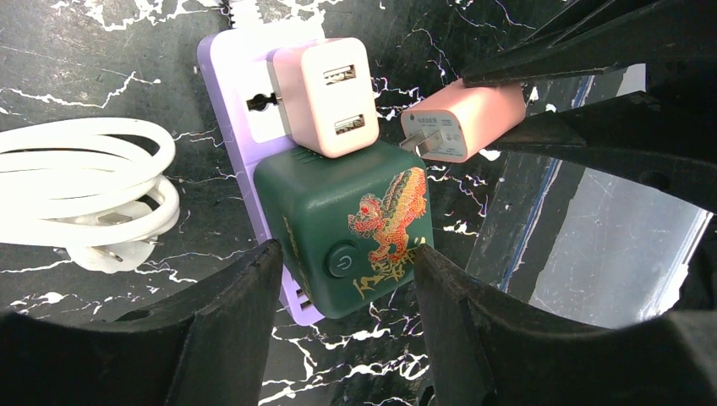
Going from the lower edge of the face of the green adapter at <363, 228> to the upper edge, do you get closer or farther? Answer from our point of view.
Closer
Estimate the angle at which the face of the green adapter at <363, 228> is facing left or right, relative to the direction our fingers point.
Right by 28°
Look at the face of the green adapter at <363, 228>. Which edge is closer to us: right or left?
The left edge
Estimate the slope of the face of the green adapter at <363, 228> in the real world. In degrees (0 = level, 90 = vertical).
5°
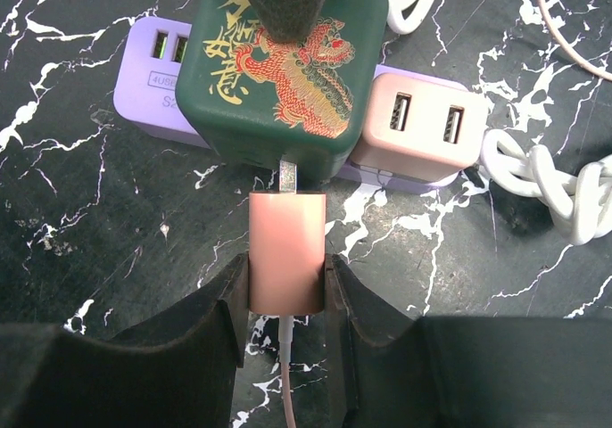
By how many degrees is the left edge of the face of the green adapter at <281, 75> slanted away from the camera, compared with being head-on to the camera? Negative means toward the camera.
3
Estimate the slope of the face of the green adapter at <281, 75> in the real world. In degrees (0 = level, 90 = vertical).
2°
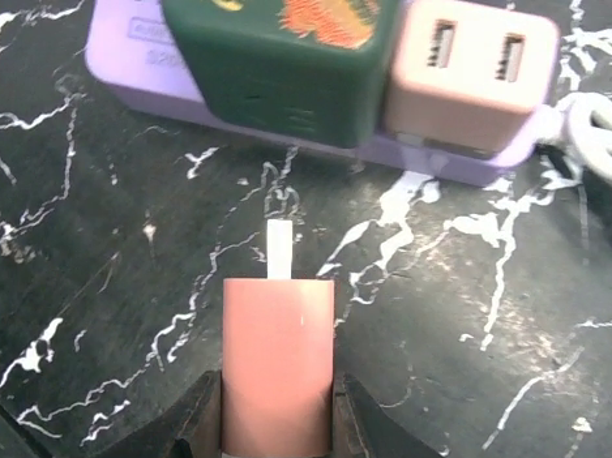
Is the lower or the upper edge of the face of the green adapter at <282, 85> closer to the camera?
The upper edge
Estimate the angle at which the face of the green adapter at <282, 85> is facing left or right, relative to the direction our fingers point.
Left by 18°
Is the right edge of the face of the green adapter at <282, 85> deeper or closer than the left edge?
Closer
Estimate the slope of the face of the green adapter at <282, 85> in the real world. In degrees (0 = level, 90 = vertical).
85°
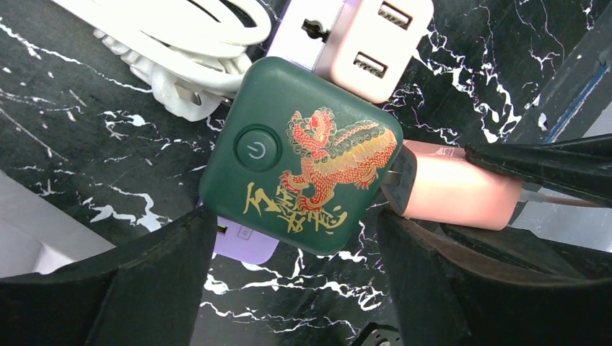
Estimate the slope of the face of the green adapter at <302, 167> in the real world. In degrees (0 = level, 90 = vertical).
24°
